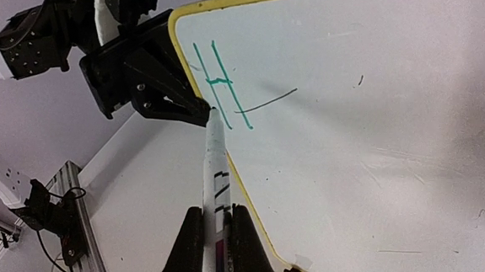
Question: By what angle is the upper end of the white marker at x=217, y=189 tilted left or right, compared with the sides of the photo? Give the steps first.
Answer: Ends: upper x=215, y=108; lower x=218, y=271
Result: Left by 1°

